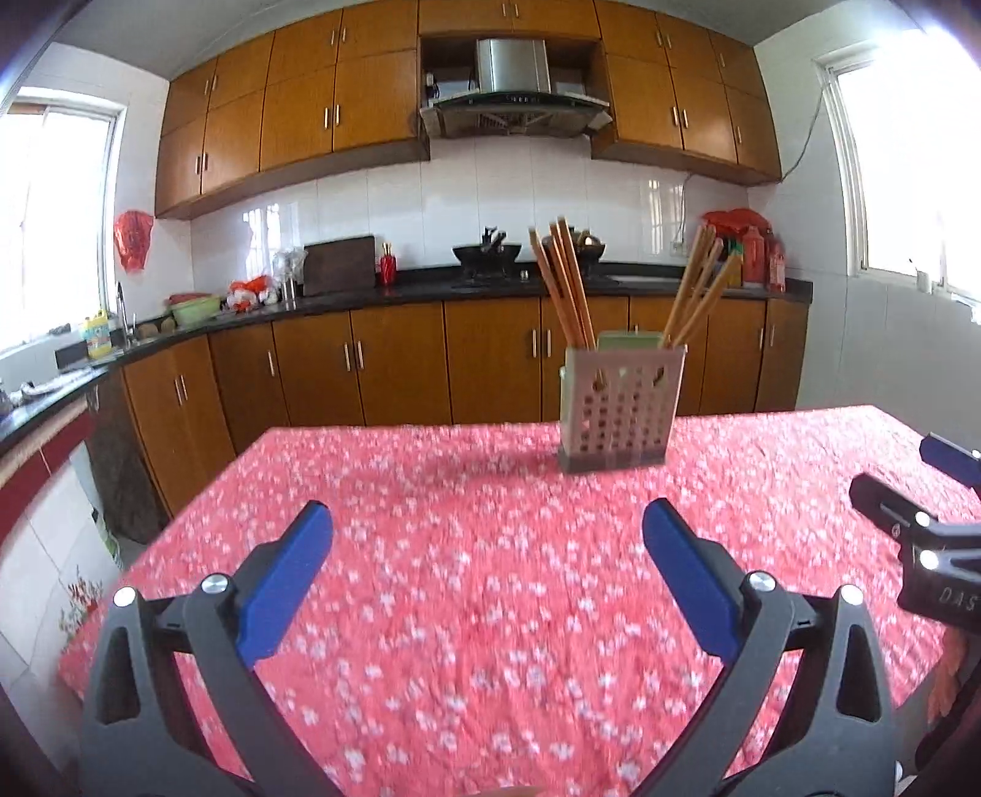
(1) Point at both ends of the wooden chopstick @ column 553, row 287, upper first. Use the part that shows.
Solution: column 528, row 228 and column 576, row 347
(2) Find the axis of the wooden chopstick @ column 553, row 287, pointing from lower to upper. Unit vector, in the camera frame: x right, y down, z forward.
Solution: (-0.41, -0.69, -0.60)
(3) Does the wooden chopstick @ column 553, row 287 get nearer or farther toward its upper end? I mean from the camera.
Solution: nearer
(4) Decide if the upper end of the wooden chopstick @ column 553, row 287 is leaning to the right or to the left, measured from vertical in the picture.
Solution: left
